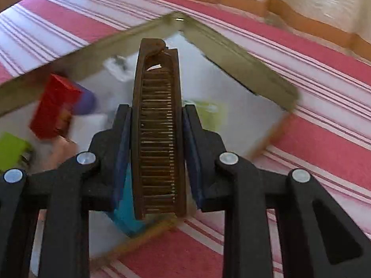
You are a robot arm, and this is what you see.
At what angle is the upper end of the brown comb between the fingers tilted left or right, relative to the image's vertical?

0 deg

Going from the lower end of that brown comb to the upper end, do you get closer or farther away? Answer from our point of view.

Farther away

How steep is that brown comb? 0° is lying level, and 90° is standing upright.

13 deg

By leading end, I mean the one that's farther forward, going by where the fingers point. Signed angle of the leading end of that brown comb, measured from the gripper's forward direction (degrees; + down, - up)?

-37

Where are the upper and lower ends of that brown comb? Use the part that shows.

158,38 and 159,221

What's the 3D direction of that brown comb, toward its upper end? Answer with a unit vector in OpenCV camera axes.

(-0.05, -0.96, 0.29)

